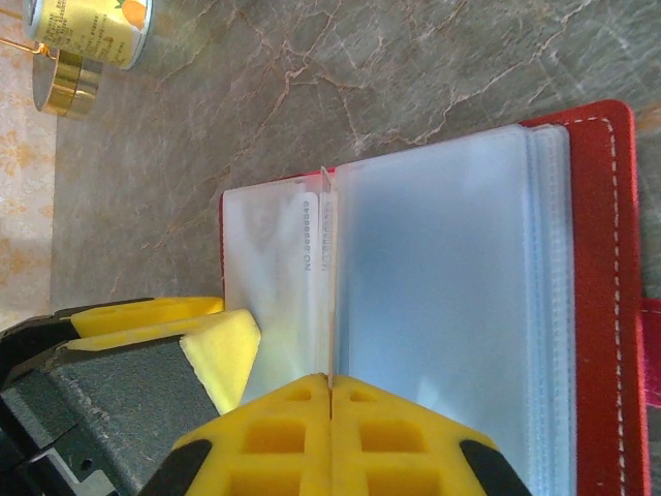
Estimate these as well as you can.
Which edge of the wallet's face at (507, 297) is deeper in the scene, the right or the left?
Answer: The left edge.
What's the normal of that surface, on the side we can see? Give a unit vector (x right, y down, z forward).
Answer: [-0.66, -0.03, -0.75]
